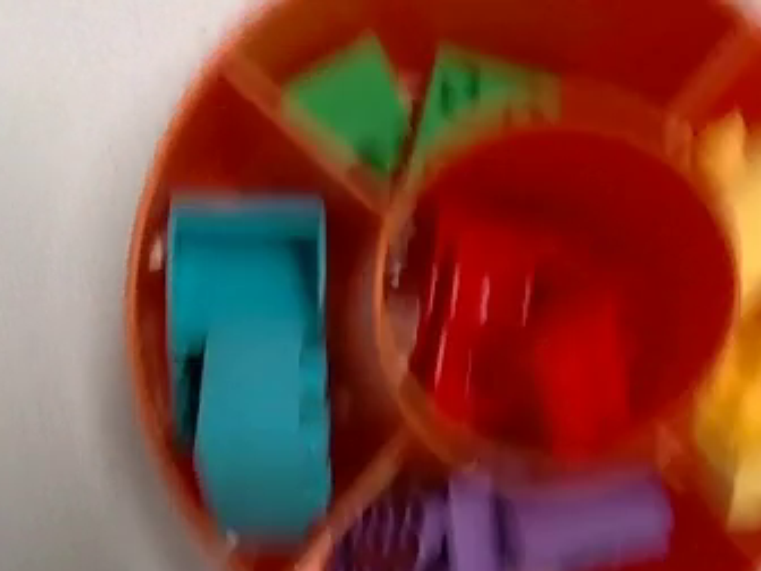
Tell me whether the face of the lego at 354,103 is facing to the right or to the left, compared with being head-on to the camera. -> right
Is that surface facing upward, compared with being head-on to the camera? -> yes
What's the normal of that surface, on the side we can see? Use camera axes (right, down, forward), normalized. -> [0.52, -0.28, -0.81]
